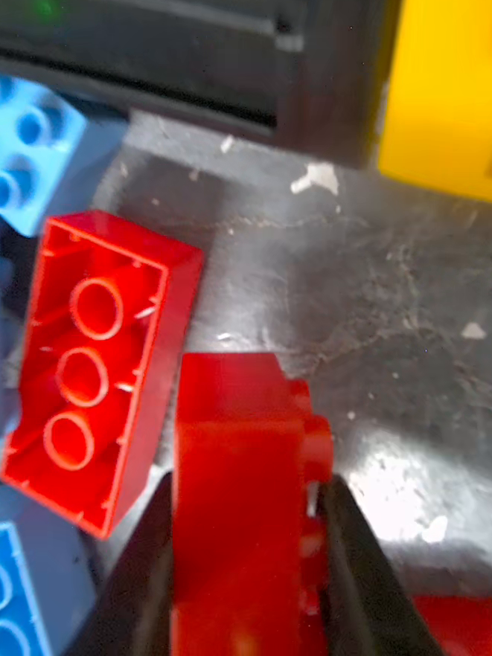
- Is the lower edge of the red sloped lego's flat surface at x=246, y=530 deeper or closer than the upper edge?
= Deeper
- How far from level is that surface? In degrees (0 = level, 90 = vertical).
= 21°
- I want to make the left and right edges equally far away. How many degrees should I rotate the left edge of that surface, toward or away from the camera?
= Turn it away from the camera by 3°
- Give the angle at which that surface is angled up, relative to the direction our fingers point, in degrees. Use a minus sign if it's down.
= 18
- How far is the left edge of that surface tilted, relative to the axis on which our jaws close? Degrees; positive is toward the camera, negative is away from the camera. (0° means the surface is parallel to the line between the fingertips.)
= 2
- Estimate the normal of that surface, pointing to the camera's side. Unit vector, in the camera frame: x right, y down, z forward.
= [0.03, 0.36, -0.93]
